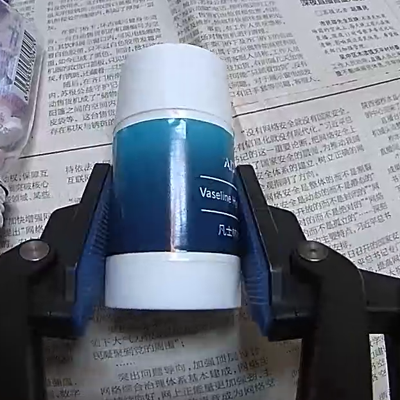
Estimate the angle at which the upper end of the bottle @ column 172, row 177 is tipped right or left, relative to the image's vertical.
1° right
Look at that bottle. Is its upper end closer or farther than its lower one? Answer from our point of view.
Farther
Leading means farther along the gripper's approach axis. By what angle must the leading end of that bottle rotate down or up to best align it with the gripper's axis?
Turn it 40° down
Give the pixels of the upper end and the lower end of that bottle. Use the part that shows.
column 175, row 43 and column 169, row 309
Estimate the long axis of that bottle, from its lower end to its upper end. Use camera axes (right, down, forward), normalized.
[-0.01, -0.96, 0.29]
